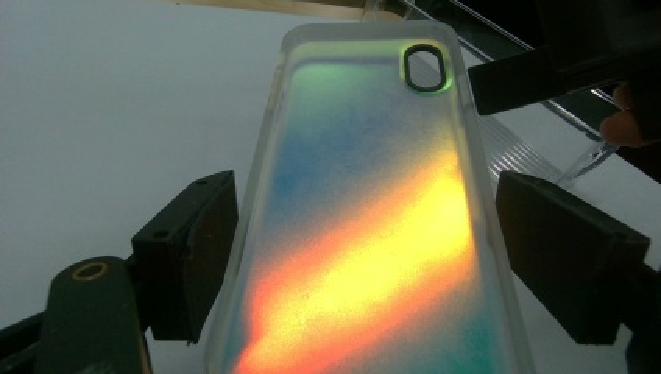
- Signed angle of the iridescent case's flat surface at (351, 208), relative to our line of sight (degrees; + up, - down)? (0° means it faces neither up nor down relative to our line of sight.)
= 24
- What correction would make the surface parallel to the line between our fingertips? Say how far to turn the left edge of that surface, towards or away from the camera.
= turn it towards the camera by 3°
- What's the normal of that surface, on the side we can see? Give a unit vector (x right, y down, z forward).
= x=-0.05, y=-0.46, z=-0.89
